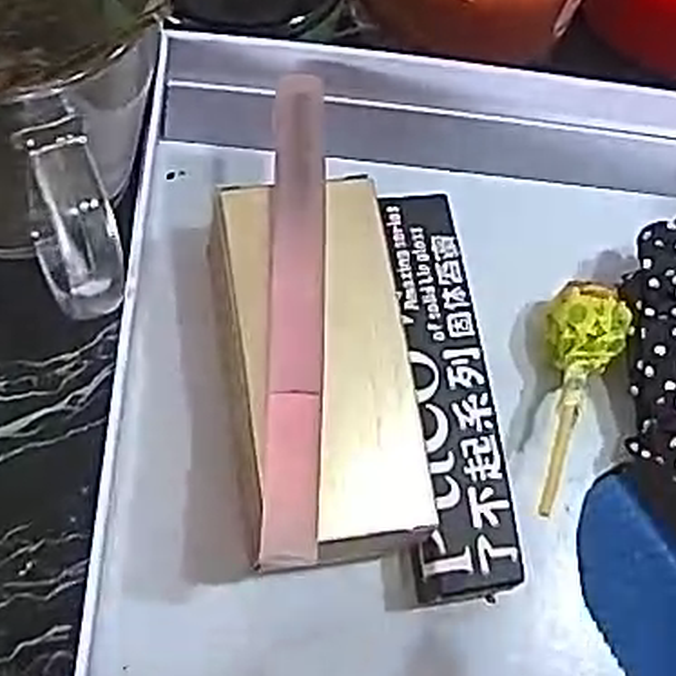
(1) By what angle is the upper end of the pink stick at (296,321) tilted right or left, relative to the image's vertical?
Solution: Right by 1°
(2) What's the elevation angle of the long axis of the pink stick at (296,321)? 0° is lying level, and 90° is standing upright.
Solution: 1°
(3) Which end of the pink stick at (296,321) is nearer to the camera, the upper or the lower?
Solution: Lower
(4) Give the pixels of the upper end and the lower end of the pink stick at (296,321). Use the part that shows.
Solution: (299,73) and (286,568)
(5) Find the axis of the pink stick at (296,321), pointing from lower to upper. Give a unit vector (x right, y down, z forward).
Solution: x=0.00, y=-0.94, z=0.35
